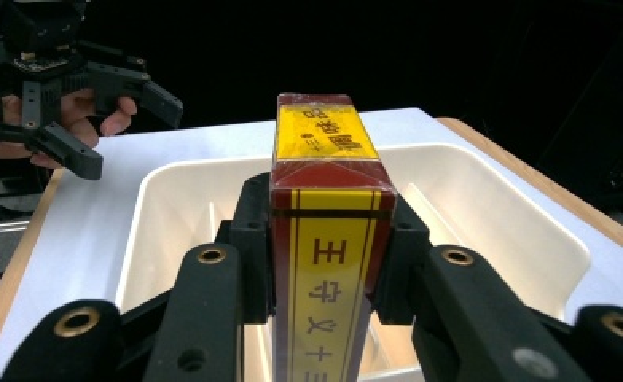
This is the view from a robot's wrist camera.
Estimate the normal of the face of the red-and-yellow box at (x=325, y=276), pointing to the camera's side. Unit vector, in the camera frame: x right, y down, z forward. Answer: [0.07, 0.45, -0.89]
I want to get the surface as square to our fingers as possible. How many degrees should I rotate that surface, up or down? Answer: turn it 6 degrees up
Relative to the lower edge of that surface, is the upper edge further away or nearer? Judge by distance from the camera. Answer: nearer
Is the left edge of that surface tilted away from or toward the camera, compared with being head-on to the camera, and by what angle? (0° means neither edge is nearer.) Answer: 8 degrees toward
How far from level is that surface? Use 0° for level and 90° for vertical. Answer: 79 degrees
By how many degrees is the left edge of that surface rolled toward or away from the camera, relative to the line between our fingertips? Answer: 1 degree away
